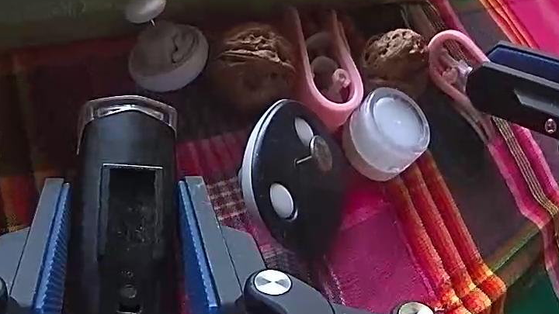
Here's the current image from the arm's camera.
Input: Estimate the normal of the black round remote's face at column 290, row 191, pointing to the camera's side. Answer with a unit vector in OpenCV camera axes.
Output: (0.71, -0.28, -0.65)
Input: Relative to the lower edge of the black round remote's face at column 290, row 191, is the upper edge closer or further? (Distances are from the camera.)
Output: Further
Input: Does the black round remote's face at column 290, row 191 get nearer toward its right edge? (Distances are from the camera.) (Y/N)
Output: N
